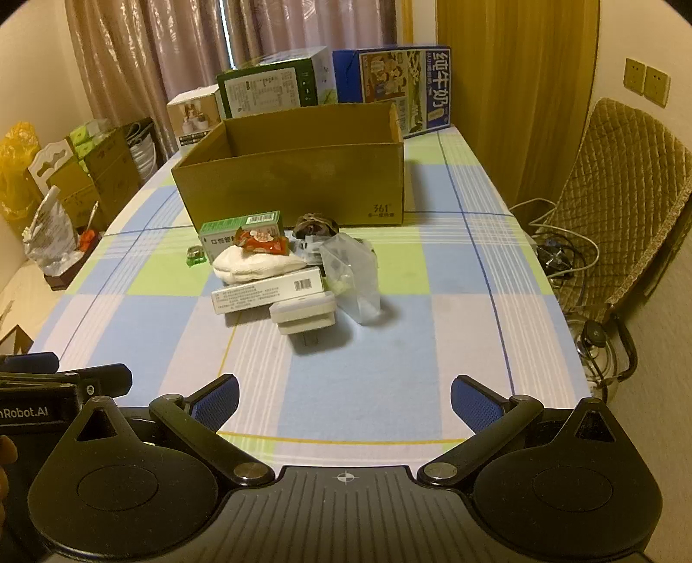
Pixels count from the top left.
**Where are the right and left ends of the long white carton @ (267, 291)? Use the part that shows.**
(323, 277) and (212, 305)

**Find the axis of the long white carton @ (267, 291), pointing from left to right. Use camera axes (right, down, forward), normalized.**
(0.97, -0.23, 0.10)

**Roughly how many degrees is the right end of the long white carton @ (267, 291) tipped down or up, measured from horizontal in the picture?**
Up by 14°

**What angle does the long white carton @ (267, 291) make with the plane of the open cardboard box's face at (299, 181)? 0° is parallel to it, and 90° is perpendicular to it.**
17°

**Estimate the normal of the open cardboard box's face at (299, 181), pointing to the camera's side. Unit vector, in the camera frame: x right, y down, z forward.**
(-0.06, 0.72, -0.69)

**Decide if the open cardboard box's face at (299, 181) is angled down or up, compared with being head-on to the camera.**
Down

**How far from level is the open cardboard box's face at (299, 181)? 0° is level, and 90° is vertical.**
89°

